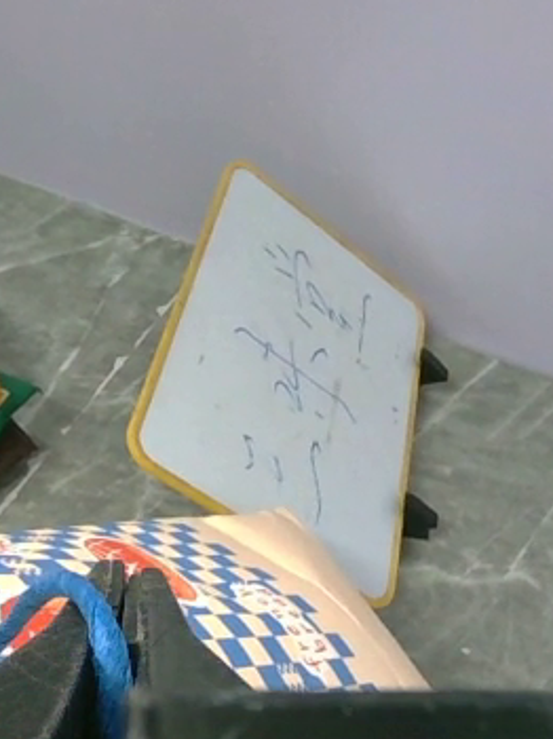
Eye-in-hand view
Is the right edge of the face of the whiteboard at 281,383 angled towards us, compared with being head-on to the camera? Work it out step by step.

Normal (right, down, forward): [0.64, -0.45, -0.62]
Result: no

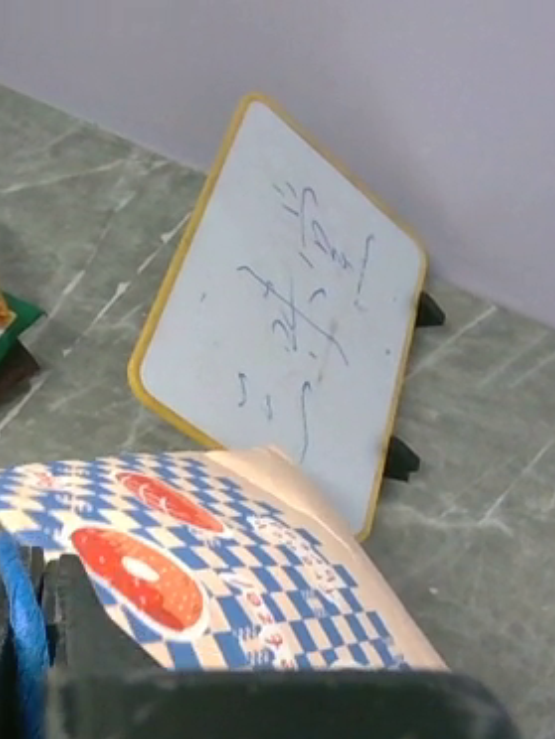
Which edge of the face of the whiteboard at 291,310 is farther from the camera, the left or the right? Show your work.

Normal (right, down, forward): [0.68, -0.33, -0.65]
Result: the right edge

